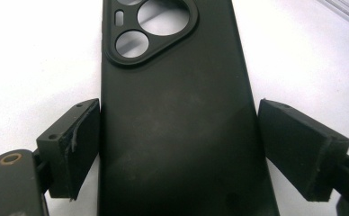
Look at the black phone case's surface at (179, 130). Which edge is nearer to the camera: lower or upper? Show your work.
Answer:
Normal (right, down, forward): [0.04, -0.30, -0.95]
Result: lower
